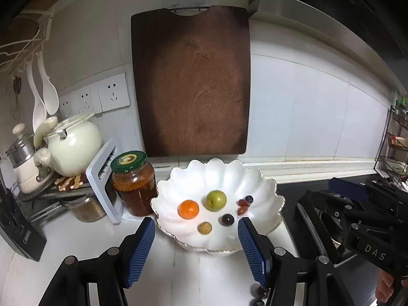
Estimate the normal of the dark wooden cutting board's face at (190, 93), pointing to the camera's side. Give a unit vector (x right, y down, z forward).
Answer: [0.04, 0.45, -0.89]
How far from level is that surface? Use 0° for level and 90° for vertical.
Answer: 89°
